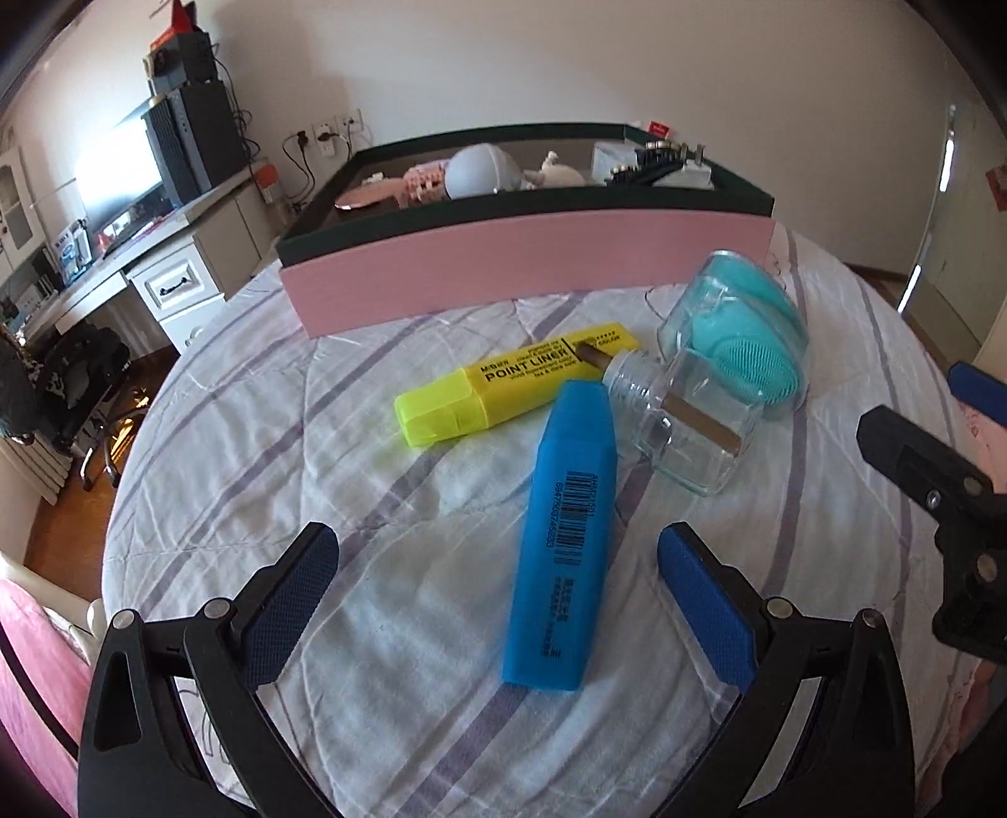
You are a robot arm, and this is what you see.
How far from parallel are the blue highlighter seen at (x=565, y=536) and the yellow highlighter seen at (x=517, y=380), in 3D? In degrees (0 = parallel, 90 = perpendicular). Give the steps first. Ends: upper (x=581, y=380); lower (x=539, y=688)
Axis, lower to upper (right, down, forward): [0.19, -0.79, 0.59]
Other ends: right (x=632, y=327); left (x=403, y=434)
Other axis, left to right: [0.86, -0.42, 0.30]
Result: 48°
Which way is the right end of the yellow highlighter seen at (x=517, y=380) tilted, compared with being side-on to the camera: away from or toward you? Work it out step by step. Ends: right (x=632, y=327); left (x=403, y=434)
Axis, left to right (right, down, forward): [0.86, -0.42, 0.30]
Result: away
